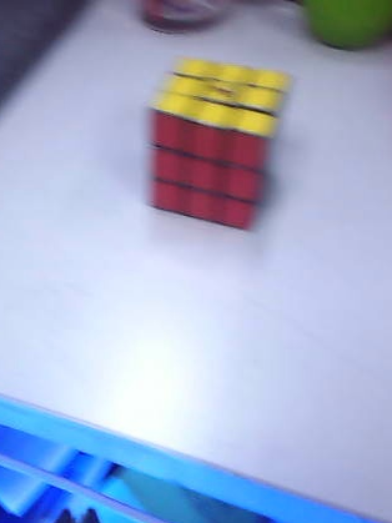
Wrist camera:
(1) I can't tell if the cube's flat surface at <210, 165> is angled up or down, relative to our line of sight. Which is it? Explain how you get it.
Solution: Normal (right, down, forward): (-0.29, 0.65, -0.71)
Result: down
